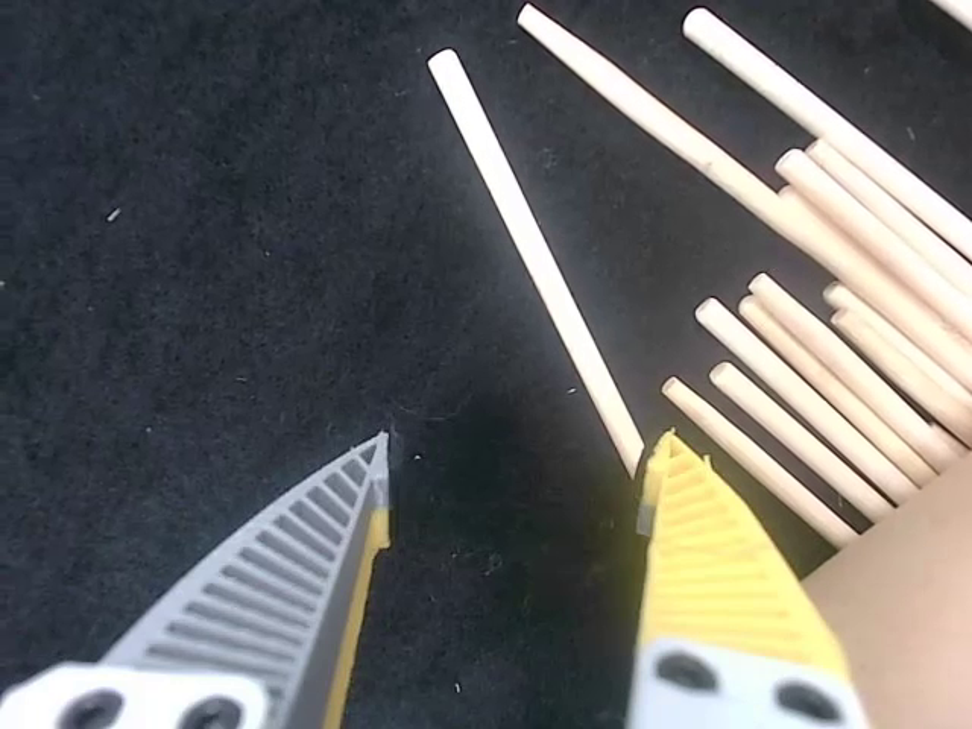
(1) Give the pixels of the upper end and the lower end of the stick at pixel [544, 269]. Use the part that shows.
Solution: [439, 53] and [642, 471]
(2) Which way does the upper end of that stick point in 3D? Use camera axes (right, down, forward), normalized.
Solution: x=-0.45, y=-0.89, z=-0.09
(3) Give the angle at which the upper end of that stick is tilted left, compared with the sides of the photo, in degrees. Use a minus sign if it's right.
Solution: 26
